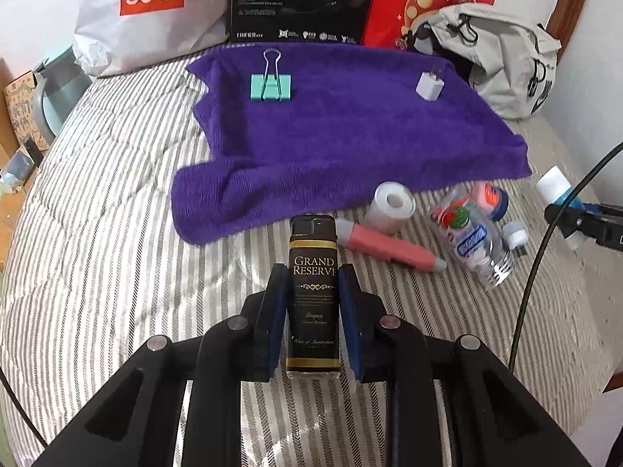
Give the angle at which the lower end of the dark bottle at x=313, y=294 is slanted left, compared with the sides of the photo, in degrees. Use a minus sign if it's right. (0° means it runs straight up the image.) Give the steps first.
Ends: lower x=313, y=374; upper x=312, y=214
Result: 0
